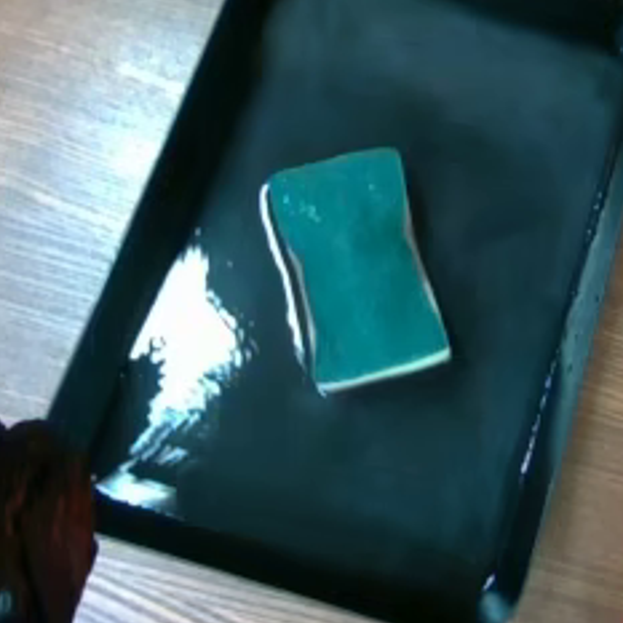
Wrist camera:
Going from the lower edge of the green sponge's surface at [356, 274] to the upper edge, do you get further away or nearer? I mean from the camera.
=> Further away.
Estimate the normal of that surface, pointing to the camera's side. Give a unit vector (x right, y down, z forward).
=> (-0.14, -0.12, -0.98)
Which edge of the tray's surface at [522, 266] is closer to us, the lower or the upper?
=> The lower edge.
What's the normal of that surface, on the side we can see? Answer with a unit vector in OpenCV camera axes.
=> (-0.14, -0.10, -0.98)
